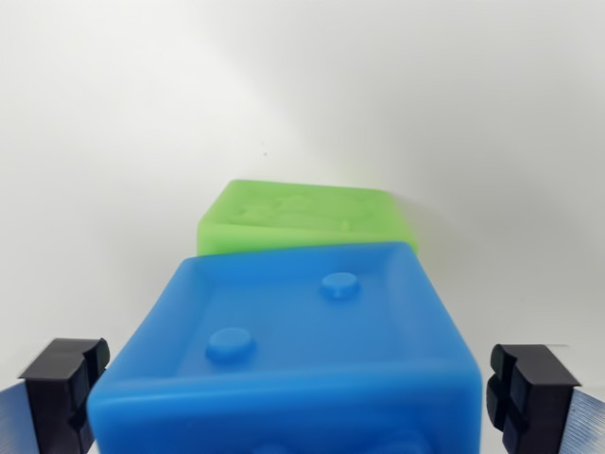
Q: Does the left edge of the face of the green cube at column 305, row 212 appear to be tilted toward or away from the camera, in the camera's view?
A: Toward the camera.
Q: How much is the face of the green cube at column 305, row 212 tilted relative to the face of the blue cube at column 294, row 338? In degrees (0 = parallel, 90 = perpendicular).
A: 9°.
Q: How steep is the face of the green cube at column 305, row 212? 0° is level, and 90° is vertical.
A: 87°.
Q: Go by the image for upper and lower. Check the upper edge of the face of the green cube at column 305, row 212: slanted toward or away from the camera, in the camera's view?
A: Away from the camera.
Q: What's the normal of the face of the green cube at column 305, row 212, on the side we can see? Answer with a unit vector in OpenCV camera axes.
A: (0.08, -0.94, -0.33)
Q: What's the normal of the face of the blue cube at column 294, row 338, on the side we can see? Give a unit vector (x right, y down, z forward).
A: (-0.07, -0.95, -0.30)
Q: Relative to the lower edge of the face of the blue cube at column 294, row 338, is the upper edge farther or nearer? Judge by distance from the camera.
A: Farther.
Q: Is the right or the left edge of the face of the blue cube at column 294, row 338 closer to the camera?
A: The right edge.
